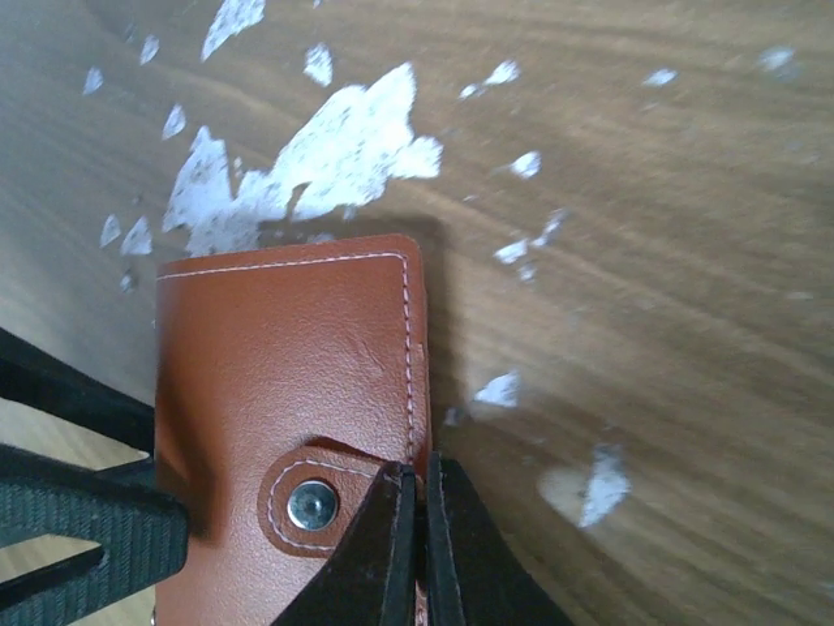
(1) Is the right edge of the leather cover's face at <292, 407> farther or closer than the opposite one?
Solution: closer
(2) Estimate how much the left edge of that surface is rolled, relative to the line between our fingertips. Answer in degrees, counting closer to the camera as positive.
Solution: -21
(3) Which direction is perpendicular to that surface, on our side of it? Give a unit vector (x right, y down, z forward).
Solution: x=-0.37, y=-0.05, z=-0.93
